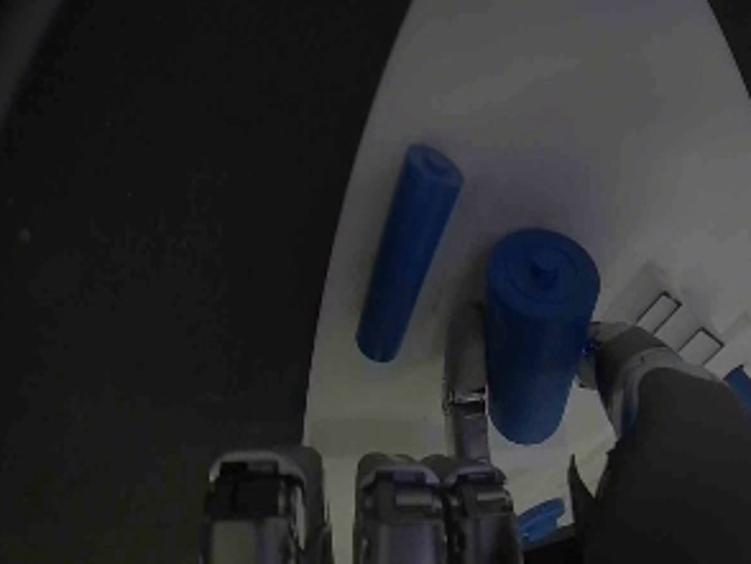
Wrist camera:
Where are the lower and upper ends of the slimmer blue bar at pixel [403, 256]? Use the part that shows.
[376, 362] and [436, 151]
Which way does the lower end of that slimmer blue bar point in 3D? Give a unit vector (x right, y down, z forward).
(-0.22, 0.79, 0.58)
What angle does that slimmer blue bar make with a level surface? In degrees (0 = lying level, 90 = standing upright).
2 degrees
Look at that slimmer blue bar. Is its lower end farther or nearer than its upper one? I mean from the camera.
Farther
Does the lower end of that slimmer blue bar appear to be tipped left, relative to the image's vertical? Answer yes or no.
Yes
